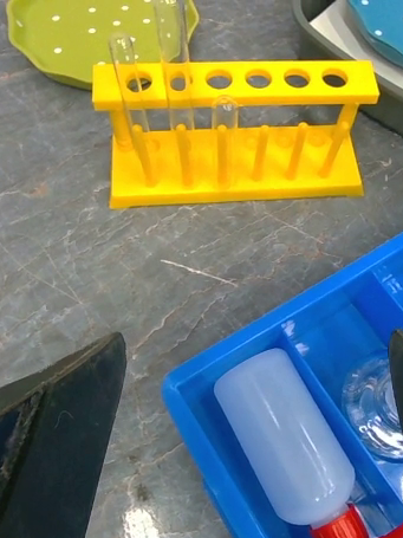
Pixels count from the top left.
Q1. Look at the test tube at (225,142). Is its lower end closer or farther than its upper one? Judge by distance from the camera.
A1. Farther

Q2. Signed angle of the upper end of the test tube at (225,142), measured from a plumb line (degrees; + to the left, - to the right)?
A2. 0

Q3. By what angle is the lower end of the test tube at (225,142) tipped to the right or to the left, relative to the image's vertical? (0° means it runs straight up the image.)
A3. 1 degree left

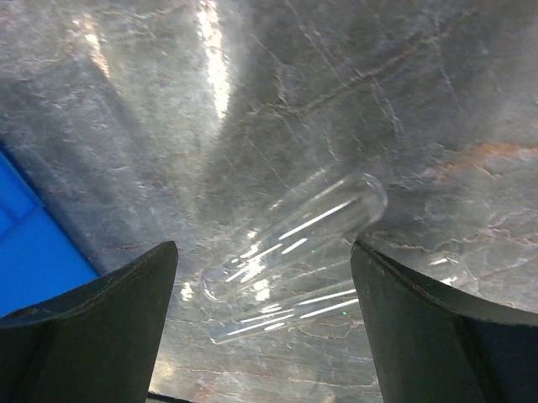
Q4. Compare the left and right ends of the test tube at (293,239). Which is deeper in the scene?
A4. Left

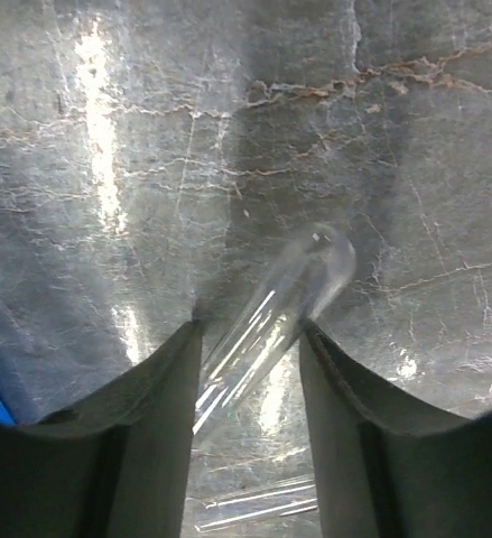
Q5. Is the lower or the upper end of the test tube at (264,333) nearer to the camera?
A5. Upper

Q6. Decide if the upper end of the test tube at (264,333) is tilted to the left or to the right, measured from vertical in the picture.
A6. Right

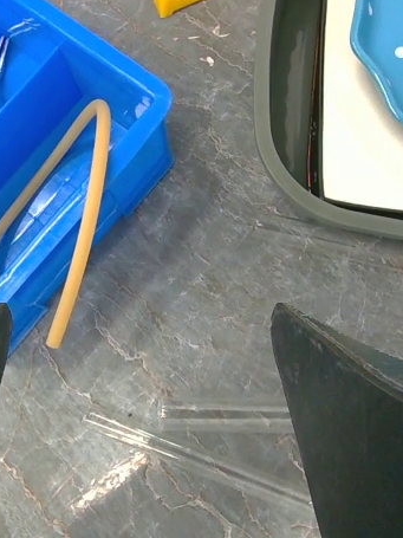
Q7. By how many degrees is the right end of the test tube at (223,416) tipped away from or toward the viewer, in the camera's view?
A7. 2 degrees away

